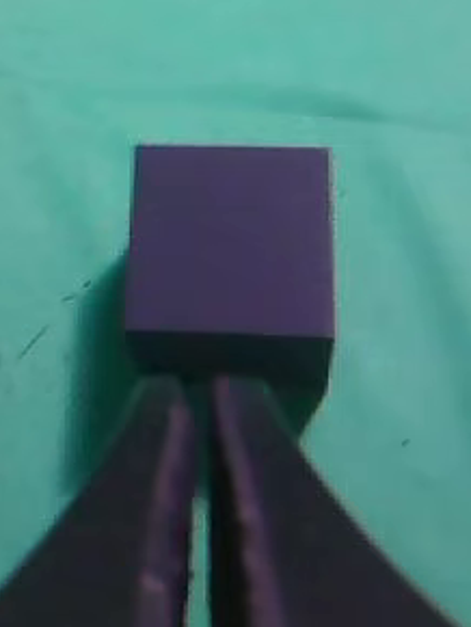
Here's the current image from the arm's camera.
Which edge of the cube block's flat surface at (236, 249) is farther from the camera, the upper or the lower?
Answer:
Upper
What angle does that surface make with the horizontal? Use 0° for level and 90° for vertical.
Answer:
1 degree
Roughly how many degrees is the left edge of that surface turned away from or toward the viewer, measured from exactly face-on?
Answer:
Away by 2 degrees
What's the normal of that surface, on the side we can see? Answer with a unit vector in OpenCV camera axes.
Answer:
(-0.04, -0.33, -0.94)
